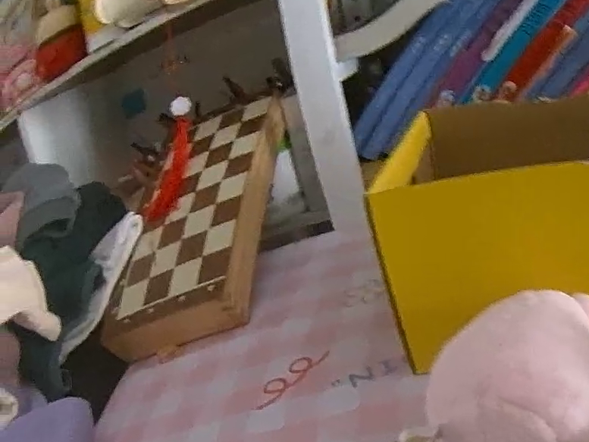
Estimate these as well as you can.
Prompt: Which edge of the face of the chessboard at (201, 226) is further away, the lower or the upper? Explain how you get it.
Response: Normal (right, down, forward): [-0.39, -0.65, -0.65]
Result: Upper.

